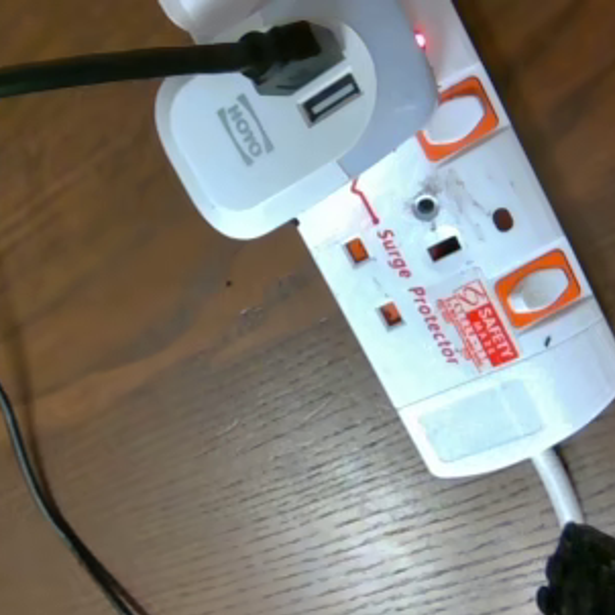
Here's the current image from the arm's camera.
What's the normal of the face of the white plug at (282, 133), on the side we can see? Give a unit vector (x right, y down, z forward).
x=-0.15, y=0.30, z=-0.94
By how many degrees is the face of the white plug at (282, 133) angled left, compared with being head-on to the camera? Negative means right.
11
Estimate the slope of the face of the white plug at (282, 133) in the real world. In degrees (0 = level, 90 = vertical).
3°
